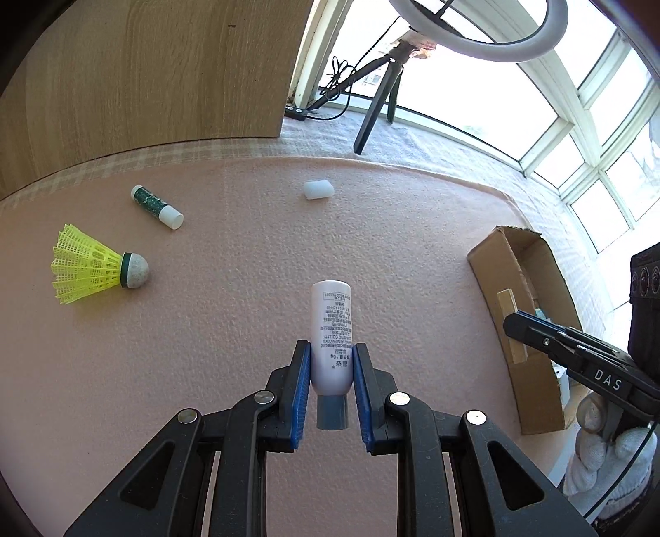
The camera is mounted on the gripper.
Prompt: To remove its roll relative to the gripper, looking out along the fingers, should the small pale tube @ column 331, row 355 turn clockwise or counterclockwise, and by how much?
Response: turn it 1 degree clockwise

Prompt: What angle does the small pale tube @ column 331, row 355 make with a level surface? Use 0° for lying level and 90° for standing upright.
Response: 10 degrees

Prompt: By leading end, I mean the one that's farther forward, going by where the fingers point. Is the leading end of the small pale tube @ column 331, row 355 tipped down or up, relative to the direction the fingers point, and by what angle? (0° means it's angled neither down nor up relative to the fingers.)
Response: 57 degrees up

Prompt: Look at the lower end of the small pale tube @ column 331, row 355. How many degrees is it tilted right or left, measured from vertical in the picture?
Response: 1 degree right

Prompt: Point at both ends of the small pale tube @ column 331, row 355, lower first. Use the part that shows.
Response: column 332, row 430 and column 330, row 280

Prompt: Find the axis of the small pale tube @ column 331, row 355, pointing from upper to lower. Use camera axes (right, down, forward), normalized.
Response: [0.01, 0.93, -0.36]

